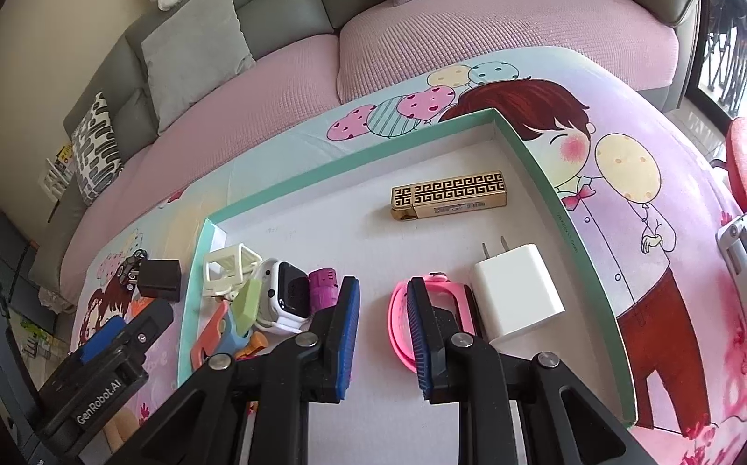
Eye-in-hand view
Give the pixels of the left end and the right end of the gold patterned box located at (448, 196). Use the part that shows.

(390, 204) and (505, 188)

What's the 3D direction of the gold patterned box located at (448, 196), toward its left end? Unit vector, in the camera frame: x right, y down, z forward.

x=-0.93, y=0.10, z=0.35

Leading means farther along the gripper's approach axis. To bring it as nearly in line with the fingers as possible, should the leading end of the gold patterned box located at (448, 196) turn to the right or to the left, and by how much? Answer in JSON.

{"turn": "right", "degrees": 73}

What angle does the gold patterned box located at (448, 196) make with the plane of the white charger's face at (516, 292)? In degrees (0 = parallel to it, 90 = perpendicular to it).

0 degrees

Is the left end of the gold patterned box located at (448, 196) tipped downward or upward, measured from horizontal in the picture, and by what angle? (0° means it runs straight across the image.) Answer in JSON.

{"direction": "down", "degrees": 8}

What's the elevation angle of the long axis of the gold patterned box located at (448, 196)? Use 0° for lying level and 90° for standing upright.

1 degree

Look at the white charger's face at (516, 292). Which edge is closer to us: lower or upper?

lower

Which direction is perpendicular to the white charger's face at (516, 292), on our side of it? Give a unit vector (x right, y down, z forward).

x=-0.35, y=-0.50, z=-0.80

